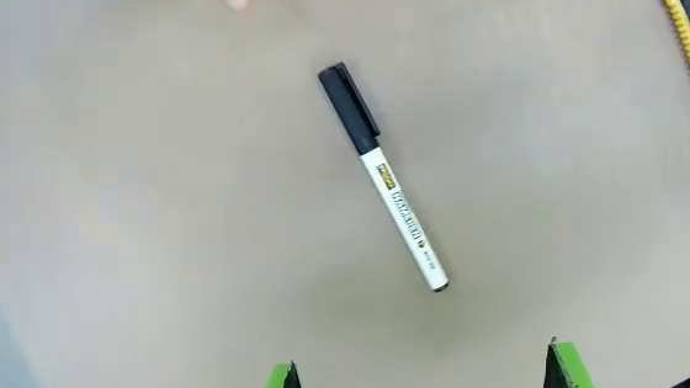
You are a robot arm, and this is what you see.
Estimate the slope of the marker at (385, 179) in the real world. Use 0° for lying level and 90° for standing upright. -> 2°
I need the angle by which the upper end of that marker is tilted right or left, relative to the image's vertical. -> 27° left
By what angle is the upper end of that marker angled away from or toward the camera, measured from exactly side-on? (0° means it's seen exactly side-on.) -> 6° toward
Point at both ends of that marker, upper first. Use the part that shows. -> (328, 67) and (441, 290)
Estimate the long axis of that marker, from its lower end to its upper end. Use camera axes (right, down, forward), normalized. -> x=-0.46, y=-0.88, z=-0.08
